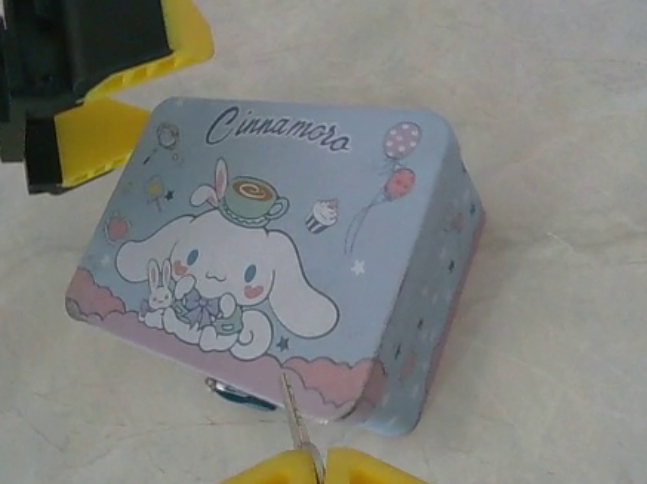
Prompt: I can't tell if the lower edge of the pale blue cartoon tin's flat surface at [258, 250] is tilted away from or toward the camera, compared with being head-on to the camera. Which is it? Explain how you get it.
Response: Normal (right, down, forward): (-0.40, -0.39, -0.83)
Result: Toward the camera

